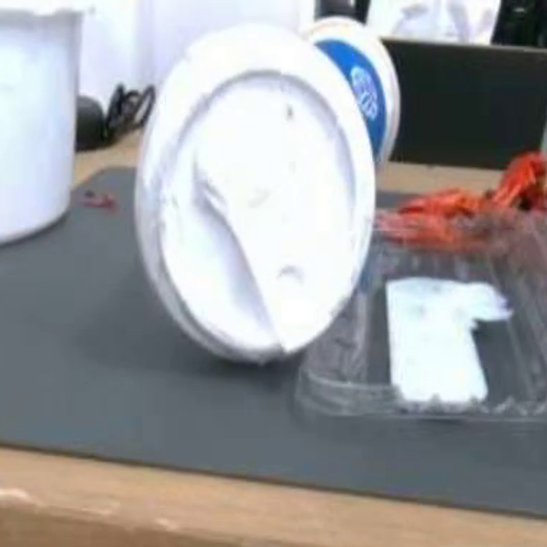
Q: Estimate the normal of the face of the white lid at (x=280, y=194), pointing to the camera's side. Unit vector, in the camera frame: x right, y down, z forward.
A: (0.15, 0.11, -0.98)
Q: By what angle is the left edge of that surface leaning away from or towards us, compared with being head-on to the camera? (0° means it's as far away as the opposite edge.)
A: 9° towards us
